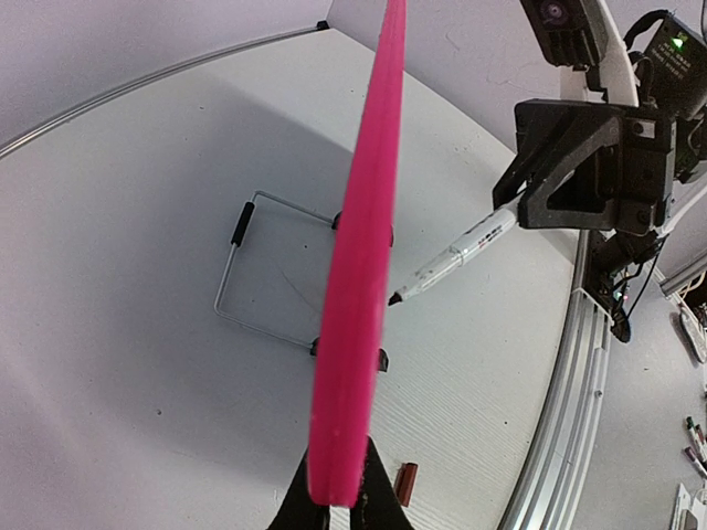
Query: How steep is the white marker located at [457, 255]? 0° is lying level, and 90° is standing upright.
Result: 21 degrees
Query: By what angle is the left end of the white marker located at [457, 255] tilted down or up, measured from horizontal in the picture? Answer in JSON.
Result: {"direction": "down", "degrees": 37}
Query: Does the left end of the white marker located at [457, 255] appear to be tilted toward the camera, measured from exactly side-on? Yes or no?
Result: yes
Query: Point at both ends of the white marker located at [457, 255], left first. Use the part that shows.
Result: [389, 304] and [523, 203]
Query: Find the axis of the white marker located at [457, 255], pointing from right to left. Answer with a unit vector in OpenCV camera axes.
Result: [-0.81, 0.53, -0.24]
